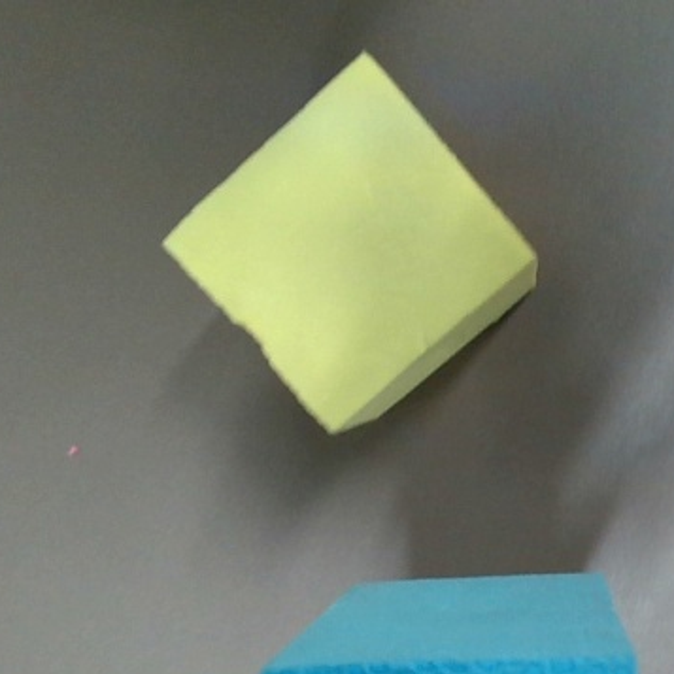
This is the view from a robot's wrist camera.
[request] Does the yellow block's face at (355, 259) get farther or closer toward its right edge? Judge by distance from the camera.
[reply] Closer
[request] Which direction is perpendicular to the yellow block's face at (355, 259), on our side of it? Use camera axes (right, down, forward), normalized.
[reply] [-0.25, -0.03, -0.97]
